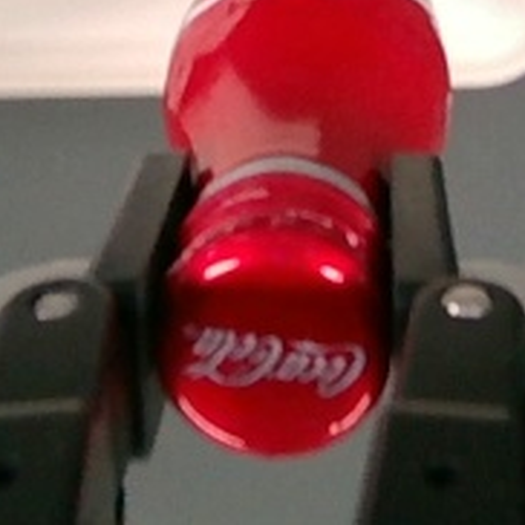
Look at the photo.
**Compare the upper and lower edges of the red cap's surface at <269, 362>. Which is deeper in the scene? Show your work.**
Normal (right, down, forward): (-0.01, 0.49, -0.87)
Result: Lower

